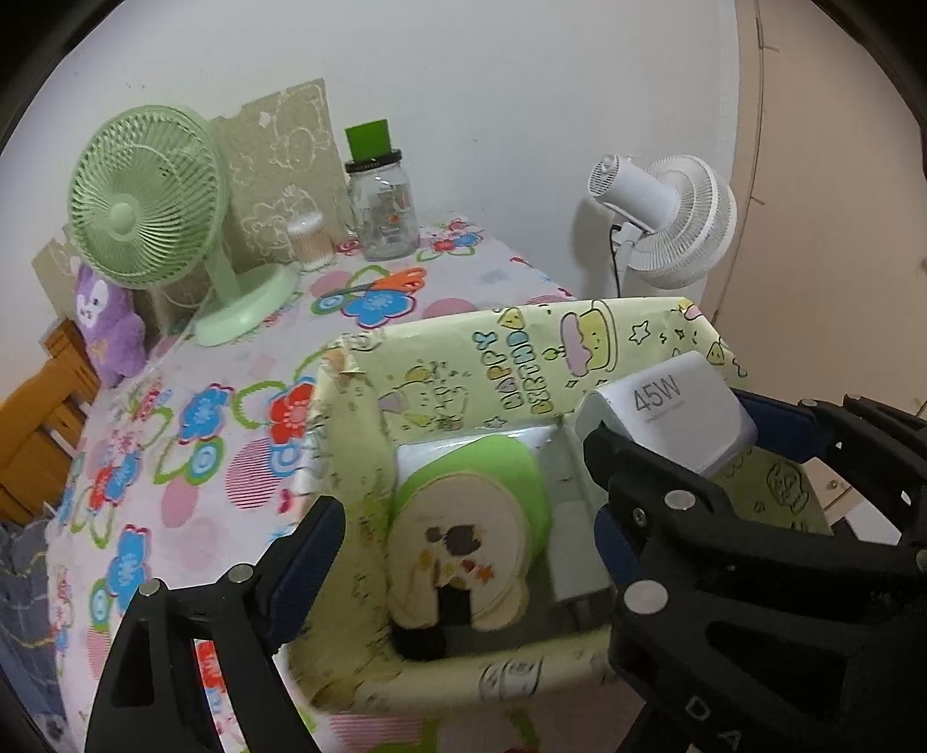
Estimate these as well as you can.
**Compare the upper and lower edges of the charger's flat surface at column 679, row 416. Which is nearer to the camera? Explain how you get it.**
Normal (right, down, forward): [0.02, -0.58, -0.81]
Result: Lower

